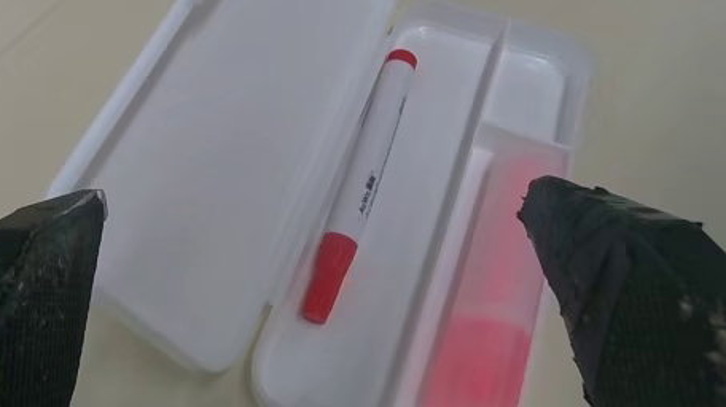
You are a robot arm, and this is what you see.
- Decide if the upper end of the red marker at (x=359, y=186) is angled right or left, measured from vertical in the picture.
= right
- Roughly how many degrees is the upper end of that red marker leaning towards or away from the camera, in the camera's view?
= 29° away
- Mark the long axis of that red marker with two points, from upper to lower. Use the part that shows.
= (x=405, y=49) and (x=313, y=322)
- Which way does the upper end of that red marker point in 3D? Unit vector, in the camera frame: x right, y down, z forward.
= [0.28, -0.85, 0.45]
